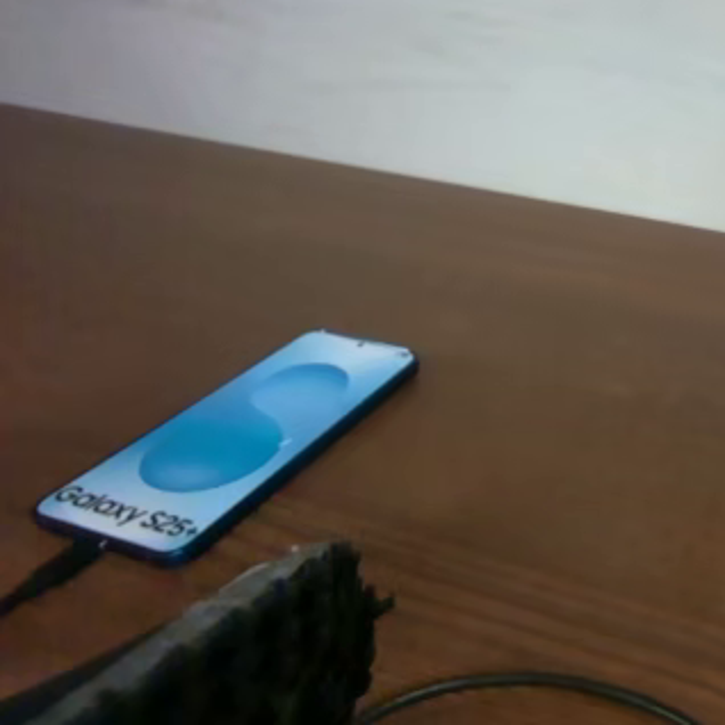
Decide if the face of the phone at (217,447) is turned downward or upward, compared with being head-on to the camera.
Up.
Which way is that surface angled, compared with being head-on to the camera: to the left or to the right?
Left.
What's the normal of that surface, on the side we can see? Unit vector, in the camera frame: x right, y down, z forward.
[-0.14, -0.84, -0.52]
